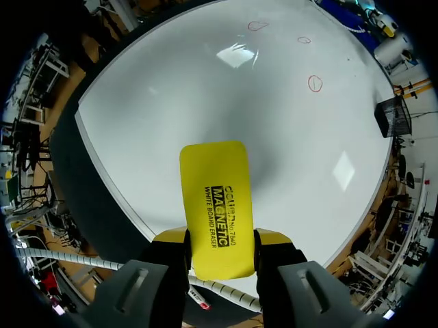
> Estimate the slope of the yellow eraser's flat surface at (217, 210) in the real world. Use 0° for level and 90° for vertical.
9 deg
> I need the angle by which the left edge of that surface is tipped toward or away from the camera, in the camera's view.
1 deg away
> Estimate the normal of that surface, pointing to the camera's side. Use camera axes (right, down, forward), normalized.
(-0.01, -0.18, -0.98)
